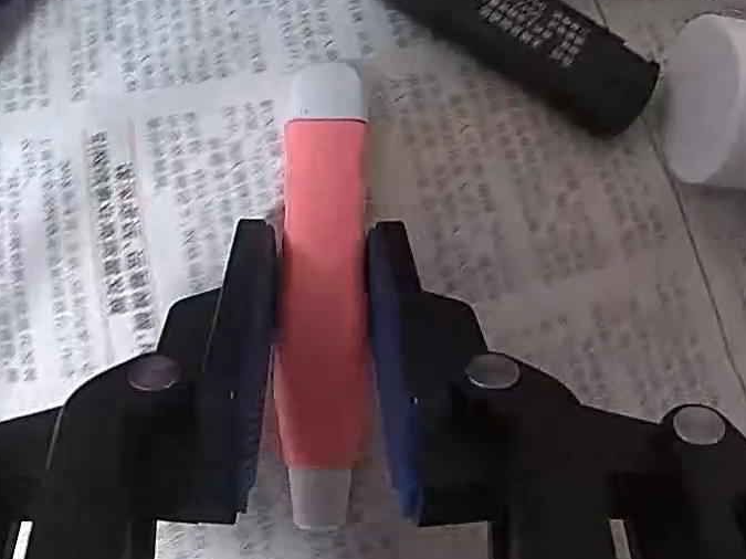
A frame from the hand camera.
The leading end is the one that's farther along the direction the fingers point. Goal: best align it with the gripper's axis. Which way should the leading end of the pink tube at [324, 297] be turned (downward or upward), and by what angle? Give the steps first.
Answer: Ends: upper [328, 63]; lower [319, 530]
Axis, lower to upper (right, down, forward): (-0.01, -0.99, 0.16)
Fingers: (-0.09, -0.54, 0.83)
Result: turn it down by 48 deg
